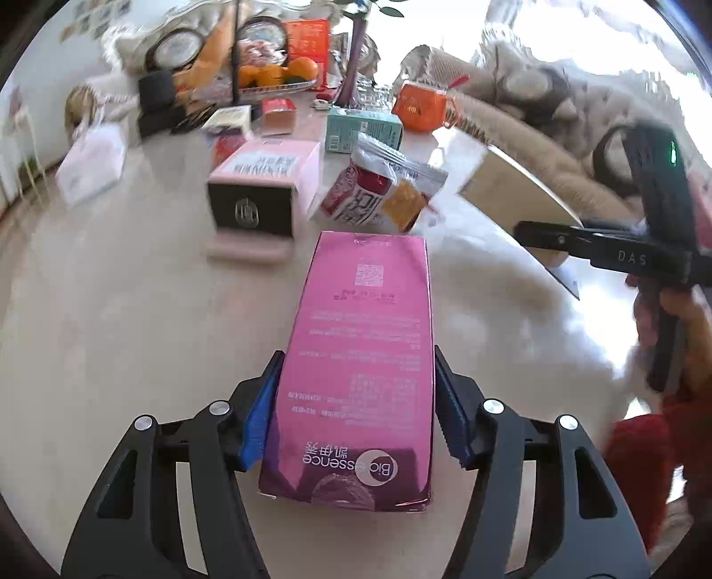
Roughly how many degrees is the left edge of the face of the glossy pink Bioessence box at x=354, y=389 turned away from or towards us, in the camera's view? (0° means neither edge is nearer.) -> 3° away
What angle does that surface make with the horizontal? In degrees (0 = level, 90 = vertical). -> 10°
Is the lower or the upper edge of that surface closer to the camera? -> lower
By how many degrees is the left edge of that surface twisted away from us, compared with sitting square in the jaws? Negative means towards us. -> 4
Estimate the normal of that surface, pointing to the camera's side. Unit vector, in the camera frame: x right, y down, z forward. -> (-0.05, -0.62, -0.78)
